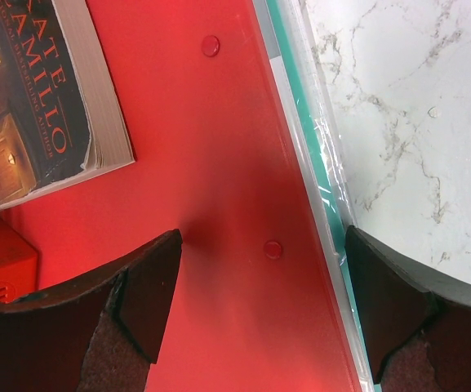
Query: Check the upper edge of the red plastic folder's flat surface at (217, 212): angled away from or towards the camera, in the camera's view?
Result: Towards
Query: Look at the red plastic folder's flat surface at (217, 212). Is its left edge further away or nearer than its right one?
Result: Further away
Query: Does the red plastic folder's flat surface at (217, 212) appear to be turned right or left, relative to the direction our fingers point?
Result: Left
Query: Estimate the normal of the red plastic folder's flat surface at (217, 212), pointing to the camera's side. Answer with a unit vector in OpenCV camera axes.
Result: [-0.40, 0.18, -0.90]
